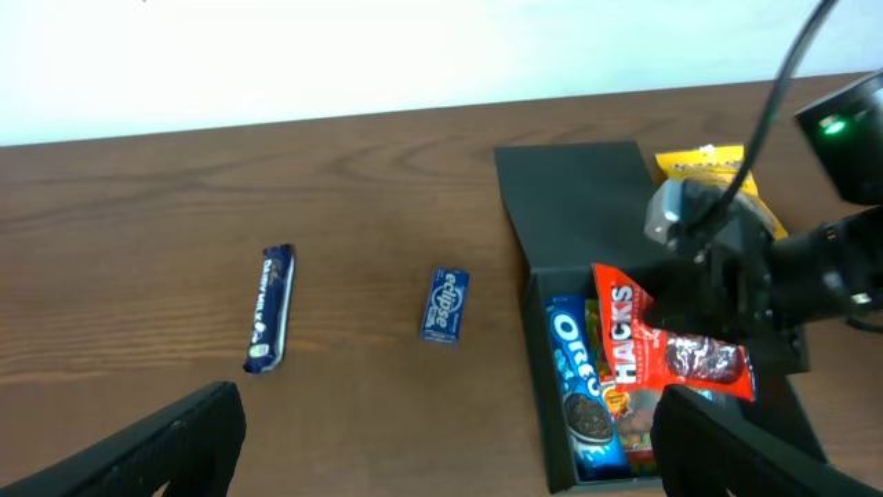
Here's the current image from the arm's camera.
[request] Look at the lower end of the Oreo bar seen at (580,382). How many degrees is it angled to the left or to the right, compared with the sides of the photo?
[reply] right by 12 degrees
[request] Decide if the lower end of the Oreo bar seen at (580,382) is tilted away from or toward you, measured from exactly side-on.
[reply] toward
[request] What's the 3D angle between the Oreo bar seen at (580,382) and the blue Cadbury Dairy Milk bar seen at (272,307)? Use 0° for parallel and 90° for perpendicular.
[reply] 7 degrees
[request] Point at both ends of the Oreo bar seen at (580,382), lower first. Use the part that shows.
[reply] (601,478) and (561,297)
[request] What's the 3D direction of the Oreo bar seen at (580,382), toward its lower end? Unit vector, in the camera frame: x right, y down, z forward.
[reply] [0.02, 0.78, -0.63]
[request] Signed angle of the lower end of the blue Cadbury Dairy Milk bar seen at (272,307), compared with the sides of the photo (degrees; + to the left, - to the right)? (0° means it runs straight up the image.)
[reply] 8
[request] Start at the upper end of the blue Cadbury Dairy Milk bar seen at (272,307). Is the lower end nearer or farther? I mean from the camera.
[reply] nearer
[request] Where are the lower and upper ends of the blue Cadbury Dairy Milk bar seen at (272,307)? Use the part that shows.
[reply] (264,374) and (281,243)
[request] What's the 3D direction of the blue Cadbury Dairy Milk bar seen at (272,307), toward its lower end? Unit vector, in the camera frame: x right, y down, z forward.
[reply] [0.08, 0.83, -0.55]
